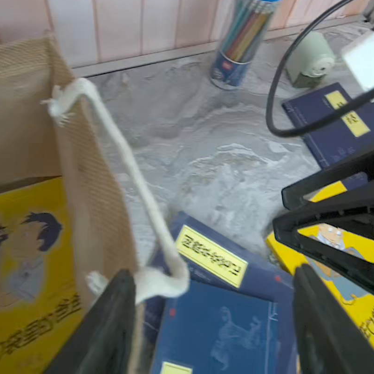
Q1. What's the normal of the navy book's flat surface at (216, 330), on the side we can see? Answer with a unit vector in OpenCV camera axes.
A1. (0.13, -0.40, -0.91)

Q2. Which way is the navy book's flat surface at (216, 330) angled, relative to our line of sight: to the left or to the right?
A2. to the right

